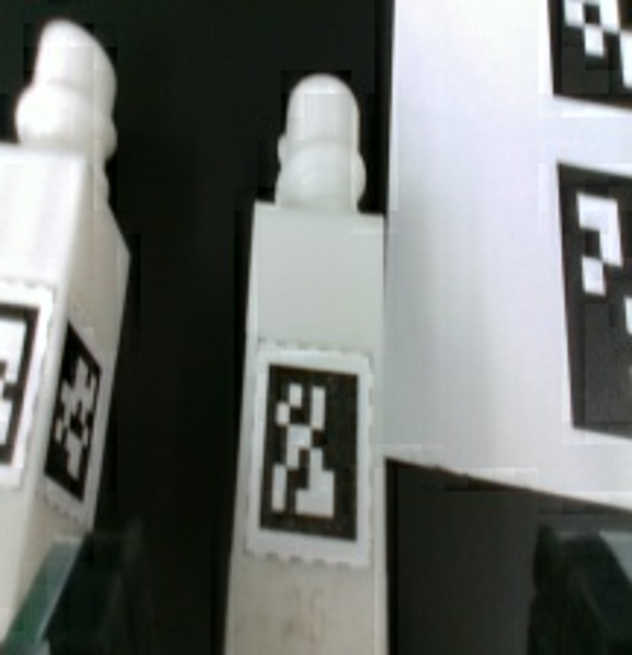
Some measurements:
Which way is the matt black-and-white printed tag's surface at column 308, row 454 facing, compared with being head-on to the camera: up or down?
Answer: up
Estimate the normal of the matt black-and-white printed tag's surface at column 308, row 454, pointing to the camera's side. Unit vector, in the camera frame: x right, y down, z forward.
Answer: [0.01, -0.39, -0.92]
